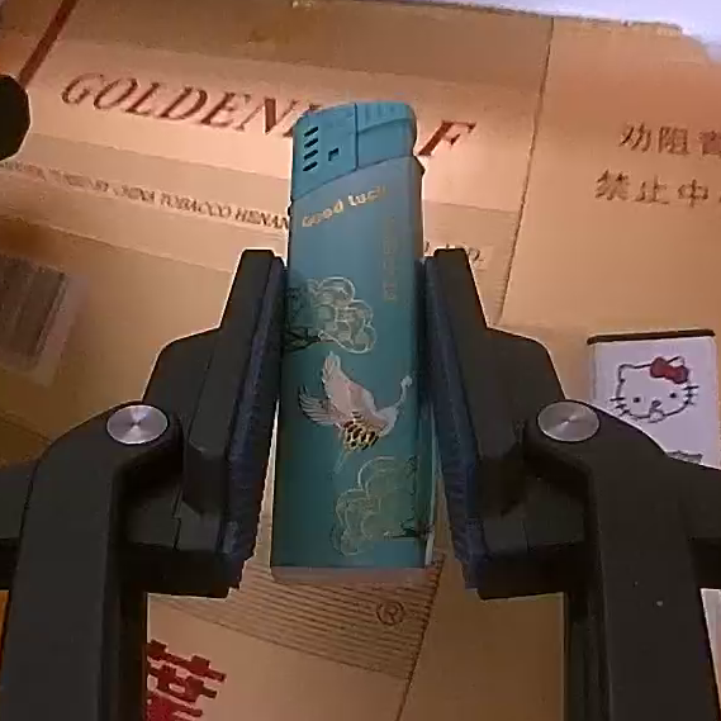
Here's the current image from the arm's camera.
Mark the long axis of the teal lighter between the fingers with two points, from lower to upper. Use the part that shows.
357,577 and 356,103

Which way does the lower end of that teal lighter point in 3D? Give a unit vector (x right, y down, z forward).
x=0.00, y=0.94, z=-0.35

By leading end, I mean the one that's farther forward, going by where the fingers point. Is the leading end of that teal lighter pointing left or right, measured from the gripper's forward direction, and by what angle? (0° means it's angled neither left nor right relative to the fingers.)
0°

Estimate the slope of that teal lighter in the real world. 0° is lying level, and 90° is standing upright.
2°

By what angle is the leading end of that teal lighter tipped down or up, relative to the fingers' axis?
up by 34°

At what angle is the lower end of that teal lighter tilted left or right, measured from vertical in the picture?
0°

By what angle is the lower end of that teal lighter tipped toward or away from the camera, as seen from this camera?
toward by 24°

